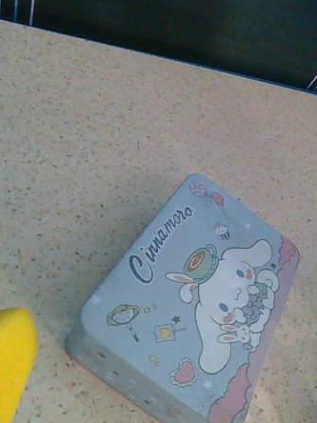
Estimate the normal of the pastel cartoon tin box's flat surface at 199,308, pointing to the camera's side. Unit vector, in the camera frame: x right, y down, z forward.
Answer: (0.34, -0.51, -0.79)
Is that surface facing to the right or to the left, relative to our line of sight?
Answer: right
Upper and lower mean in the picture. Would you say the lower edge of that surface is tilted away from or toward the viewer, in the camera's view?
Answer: toward
